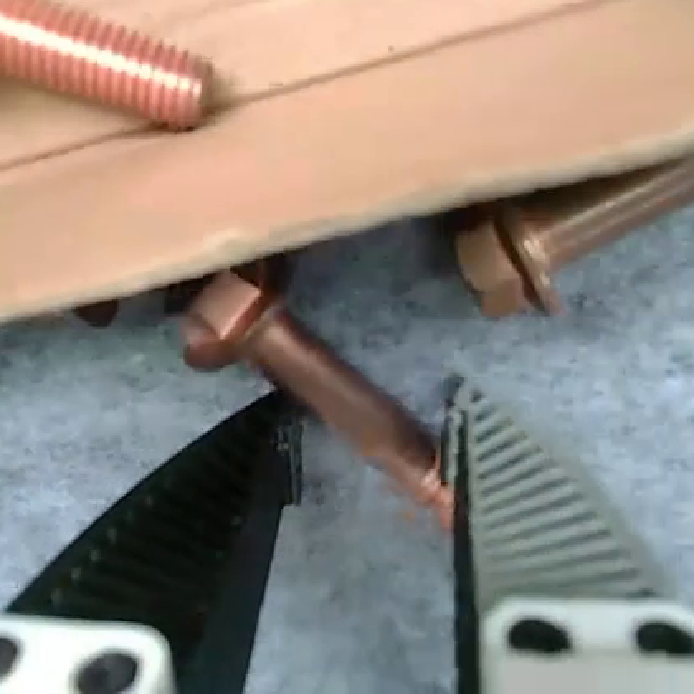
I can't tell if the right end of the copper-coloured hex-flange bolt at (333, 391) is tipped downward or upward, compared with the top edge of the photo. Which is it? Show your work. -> Ends: right (469, 497); left (202, 289)
Result: Down
